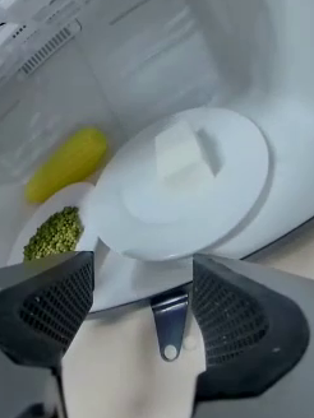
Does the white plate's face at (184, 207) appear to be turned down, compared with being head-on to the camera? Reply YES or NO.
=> NO
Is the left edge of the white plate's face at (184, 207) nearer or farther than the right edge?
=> farther
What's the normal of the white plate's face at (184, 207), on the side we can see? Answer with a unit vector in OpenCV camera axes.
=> x=-0.43, y=-0.39, z=-0.81
